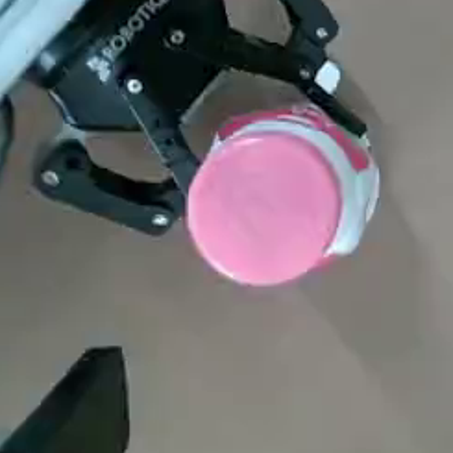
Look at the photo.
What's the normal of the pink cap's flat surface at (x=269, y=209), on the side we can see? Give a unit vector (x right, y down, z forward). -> (-0.18, 0.17, -0.97)
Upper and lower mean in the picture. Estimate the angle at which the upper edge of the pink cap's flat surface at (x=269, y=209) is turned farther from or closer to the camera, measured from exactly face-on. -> 8° closer to the camera.
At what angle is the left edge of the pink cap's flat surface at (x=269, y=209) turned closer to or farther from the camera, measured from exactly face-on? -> 7° farther from the camera.
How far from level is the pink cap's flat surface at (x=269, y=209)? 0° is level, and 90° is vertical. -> 2°.
